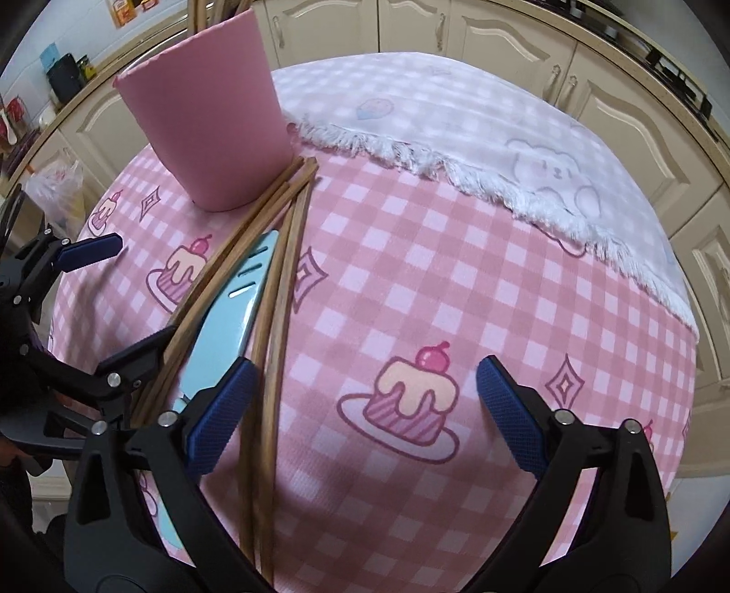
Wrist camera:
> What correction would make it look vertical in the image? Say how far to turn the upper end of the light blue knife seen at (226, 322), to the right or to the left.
turn it 27 degrees left
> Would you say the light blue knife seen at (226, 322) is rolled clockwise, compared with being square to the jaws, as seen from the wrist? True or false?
true
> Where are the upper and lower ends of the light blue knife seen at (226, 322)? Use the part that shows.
(278, 232) and (184, 416)
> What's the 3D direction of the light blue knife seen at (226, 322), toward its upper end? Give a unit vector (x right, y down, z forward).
[0.38, -0.86, 0.33]
